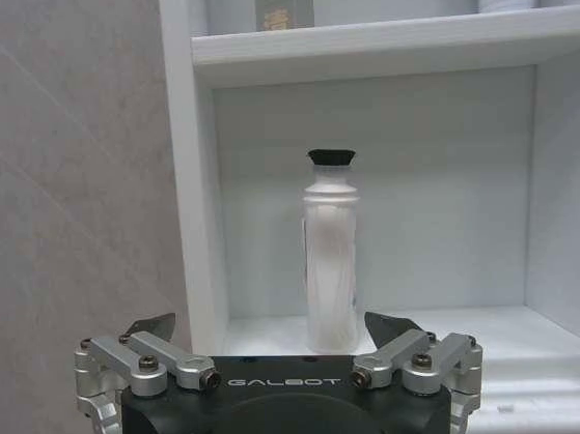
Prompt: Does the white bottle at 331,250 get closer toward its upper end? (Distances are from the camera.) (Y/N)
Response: Y

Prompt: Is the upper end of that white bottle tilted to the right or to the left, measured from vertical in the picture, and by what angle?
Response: 0°

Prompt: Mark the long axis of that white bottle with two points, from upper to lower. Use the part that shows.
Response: 330,148 and 332,354

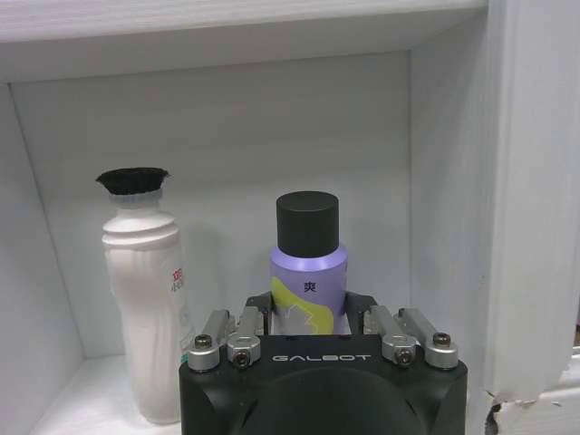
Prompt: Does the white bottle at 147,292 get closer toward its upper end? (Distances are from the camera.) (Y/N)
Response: Y

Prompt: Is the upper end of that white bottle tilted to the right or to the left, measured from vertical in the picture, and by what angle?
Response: to the left by 7°

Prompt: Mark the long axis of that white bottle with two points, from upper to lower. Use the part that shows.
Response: 132,169 and 164,425

